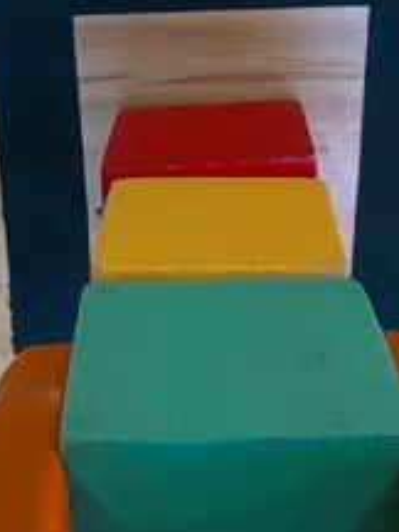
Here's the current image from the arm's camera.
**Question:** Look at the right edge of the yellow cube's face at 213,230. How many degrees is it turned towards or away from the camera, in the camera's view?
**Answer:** Towards the camera by 4°

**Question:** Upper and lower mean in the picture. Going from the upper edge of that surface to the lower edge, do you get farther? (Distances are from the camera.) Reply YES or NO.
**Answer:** NO

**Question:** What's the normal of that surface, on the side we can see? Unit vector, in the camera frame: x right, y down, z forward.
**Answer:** (-0.04, -0.85, -0.52)

